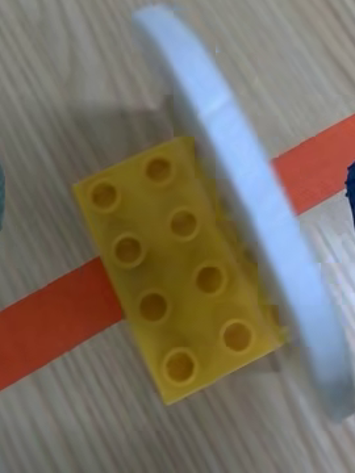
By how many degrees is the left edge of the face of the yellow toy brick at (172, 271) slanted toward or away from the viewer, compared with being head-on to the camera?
2 degrees away
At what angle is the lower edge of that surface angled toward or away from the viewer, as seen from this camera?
1 degree toward
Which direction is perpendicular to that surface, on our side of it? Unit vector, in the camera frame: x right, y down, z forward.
x=-0.02, y=-0.09, z=-1.00
